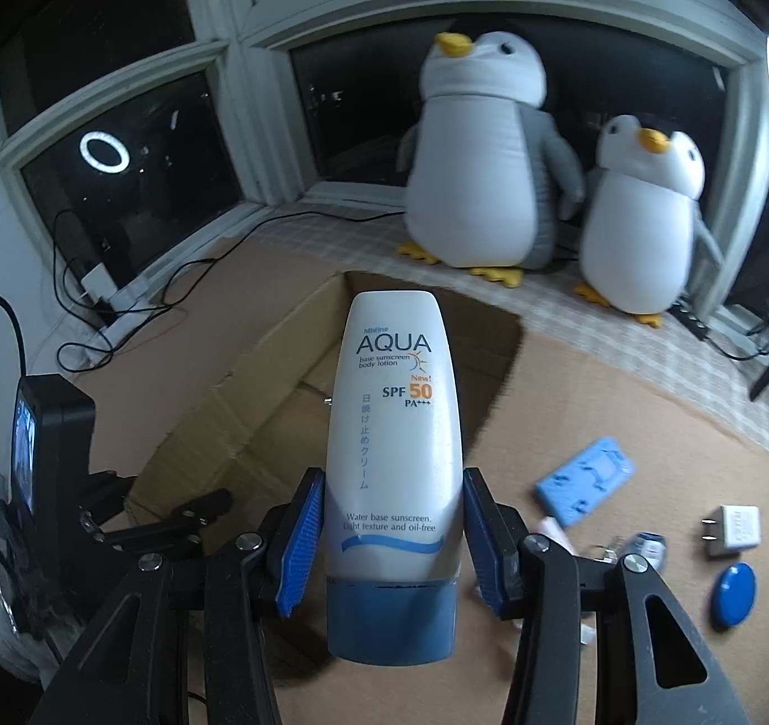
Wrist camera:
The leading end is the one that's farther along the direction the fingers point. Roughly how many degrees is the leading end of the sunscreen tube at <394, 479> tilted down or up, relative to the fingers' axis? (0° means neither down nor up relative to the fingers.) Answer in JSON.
{"direction": "up", "degrees": 51}
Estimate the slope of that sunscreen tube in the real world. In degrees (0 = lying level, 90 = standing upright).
13°
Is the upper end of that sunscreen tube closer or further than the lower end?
further
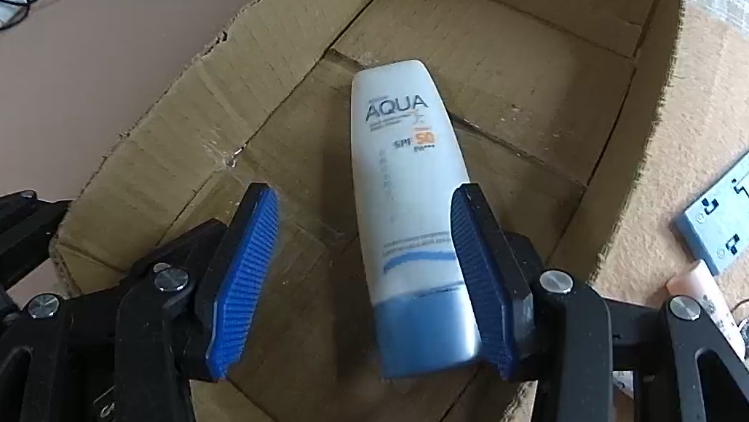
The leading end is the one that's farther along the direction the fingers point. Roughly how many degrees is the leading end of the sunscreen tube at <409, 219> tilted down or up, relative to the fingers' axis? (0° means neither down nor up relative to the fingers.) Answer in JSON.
{"direction": "up", "degrees": 36}
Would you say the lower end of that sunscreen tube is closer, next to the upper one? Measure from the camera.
yep
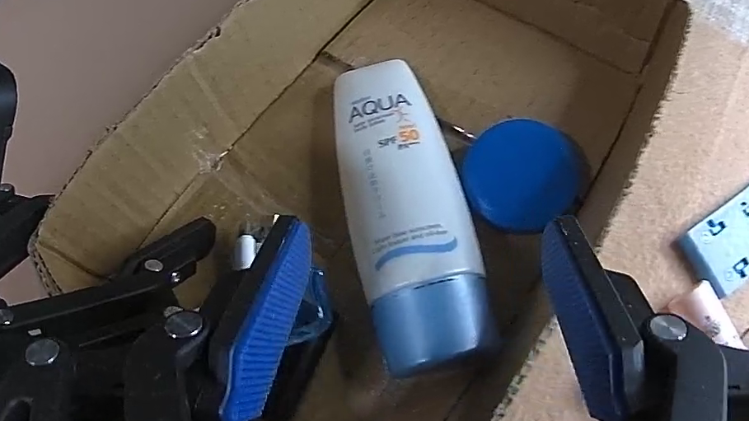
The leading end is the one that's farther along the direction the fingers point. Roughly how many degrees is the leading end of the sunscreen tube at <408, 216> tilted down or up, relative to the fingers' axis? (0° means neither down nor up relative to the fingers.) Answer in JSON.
{"direction": "up", "degrees": 35}
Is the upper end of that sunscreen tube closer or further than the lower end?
further
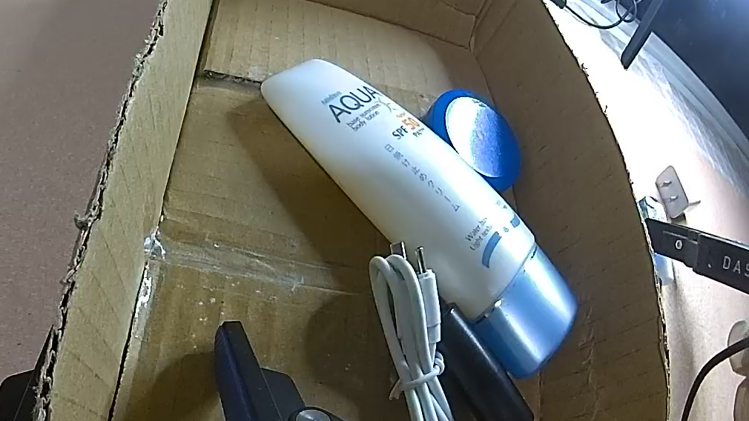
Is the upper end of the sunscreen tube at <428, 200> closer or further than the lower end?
further
